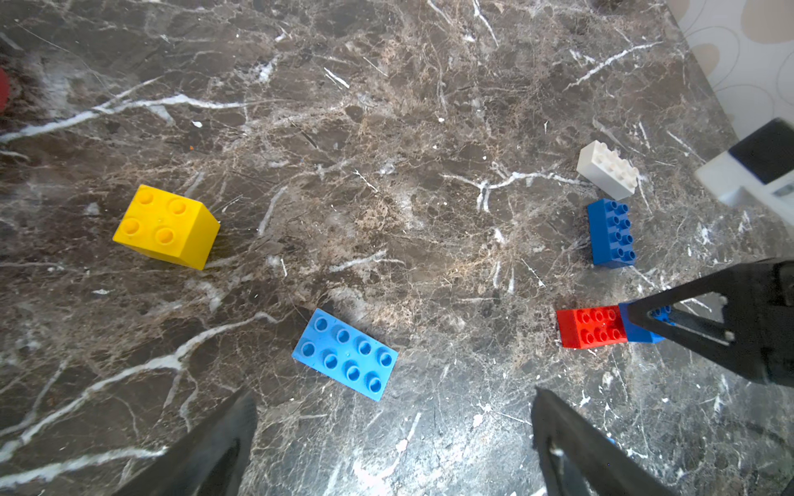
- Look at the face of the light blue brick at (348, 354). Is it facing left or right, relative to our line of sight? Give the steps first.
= Normal (right, down, forward): [0.32, -0.25, -0.91]
Result: right
